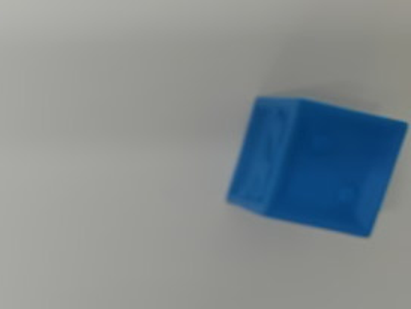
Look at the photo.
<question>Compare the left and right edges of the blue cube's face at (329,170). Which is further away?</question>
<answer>right</answer>
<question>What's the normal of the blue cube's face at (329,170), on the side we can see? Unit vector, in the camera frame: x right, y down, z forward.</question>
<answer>x=0.31, y=0.06, z=-0.95</answer>
